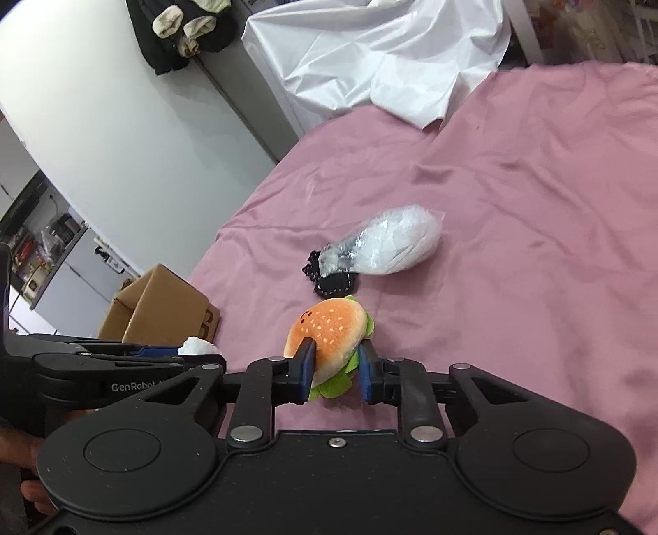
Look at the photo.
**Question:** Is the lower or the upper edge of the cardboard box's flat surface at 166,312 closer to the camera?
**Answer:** lower

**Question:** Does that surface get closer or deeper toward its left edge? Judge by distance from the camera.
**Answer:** closer

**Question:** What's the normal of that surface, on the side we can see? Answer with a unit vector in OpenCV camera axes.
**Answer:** [0.79, -0.36, -0.50]

